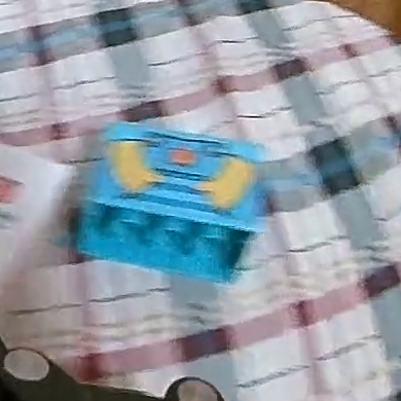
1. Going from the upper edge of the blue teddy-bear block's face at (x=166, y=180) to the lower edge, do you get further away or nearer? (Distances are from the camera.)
nearer
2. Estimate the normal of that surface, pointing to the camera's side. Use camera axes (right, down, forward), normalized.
x=0.18, y=-0.62, z=-0.76
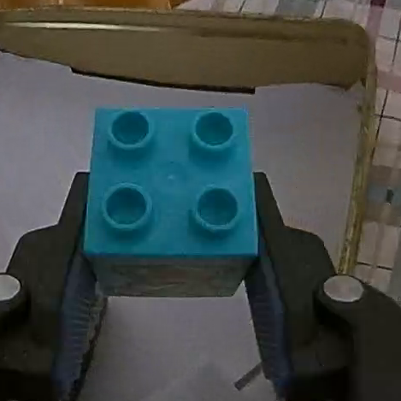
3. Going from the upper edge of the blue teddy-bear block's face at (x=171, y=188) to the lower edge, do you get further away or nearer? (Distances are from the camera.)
nearer
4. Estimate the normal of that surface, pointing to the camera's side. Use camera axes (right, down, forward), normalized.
x=0.06, y=-0.31, z=-0.95
